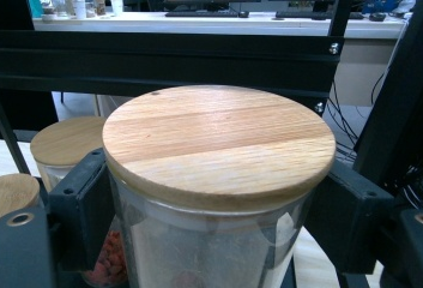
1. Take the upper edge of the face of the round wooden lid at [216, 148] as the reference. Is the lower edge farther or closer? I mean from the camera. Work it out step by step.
Normal (right, down, forward): [0.07, -0.84, -0.54]
Result: Closer.
